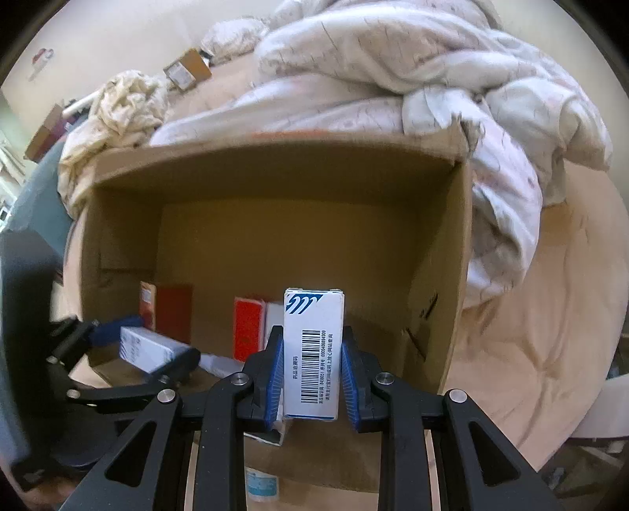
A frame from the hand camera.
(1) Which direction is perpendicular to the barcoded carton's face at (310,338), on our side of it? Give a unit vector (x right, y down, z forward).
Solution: x=-0.08, y=-0.28, z=-0.96
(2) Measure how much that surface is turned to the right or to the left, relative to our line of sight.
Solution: 6 degrees left
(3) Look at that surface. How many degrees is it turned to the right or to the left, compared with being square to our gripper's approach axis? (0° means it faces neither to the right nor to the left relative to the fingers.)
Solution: 7 degrees left
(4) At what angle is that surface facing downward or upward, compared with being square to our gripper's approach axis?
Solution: 27 degrees up
